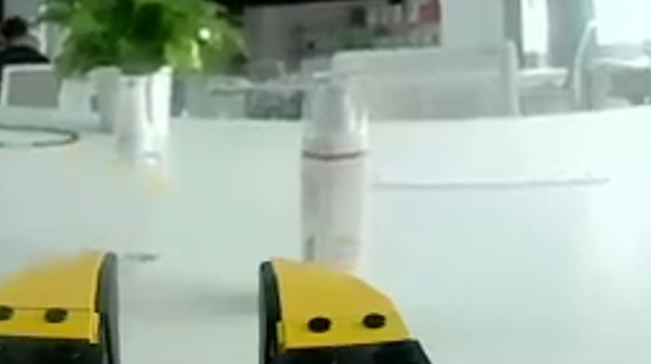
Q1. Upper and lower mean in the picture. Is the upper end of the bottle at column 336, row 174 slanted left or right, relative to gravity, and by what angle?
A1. 1 degree right

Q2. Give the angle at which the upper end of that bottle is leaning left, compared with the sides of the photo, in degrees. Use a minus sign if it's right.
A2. -1

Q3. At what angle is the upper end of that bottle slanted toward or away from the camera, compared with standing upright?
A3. 5 degrees away from the camera

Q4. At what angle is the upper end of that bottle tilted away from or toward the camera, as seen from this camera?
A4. 6 degrees toward the camera

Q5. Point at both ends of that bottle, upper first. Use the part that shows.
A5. column 336, row 75 and column 333, row 273

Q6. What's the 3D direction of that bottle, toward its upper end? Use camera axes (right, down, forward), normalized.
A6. x=0.00, y=-0.99, z=-0.12

